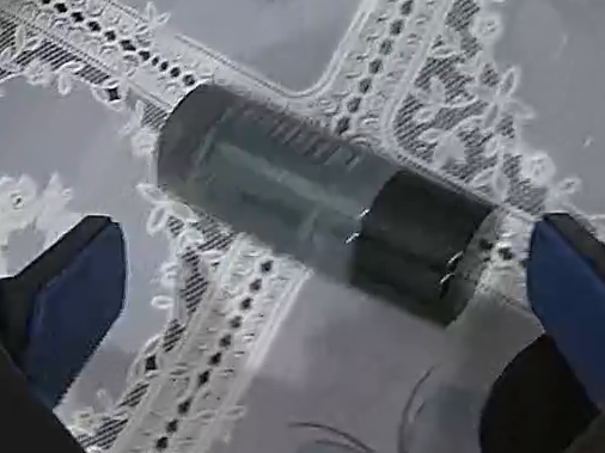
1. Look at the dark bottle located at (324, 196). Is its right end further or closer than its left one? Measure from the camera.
Closer
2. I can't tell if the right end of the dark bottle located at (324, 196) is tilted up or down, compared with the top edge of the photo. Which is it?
Down
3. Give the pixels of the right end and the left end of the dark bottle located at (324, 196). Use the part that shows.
(485, 264) and (165, 124)
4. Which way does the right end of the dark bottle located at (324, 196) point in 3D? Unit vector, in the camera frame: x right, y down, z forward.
(0.81, 0.38, -0.44)
